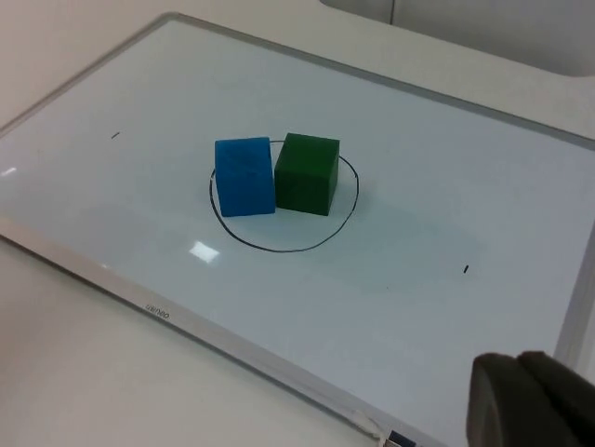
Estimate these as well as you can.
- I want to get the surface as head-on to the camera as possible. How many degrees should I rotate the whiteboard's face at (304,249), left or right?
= 0 deg
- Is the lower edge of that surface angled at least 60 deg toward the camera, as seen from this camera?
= No
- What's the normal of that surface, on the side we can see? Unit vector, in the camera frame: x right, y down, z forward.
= x=-0.01, y=-0.68, z=-0.74
